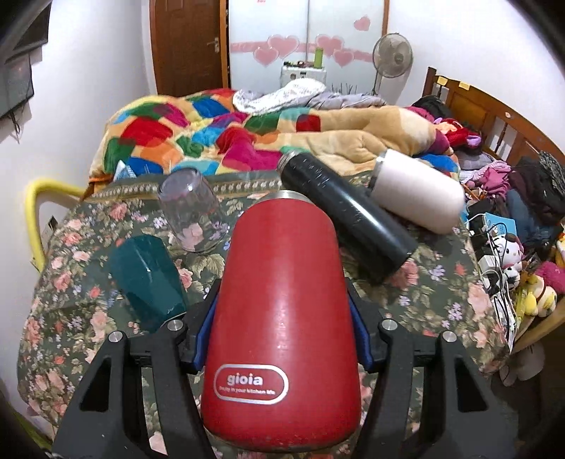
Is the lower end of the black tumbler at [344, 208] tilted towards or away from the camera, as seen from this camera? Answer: Towards
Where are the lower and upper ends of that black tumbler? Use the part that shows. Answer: [399, 268] and [285, 153]
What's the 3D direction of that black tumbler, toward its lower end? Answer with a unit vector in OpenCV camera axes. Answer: [0.52, 0.69, -0.51]
